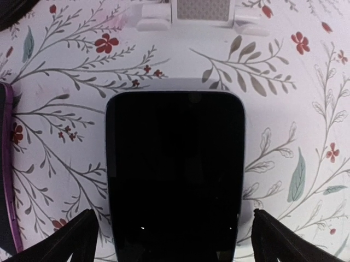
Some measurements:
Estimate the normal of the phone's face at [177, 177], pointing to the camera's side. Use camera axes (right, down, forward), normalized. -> [-0.01, 0.04, -1.00]
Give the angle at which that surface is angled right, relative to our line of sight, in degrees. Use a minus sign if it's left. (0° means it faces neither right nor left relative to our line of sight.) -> 0
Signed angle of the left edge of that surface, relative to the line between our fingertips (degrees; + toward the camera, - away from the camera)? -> -1
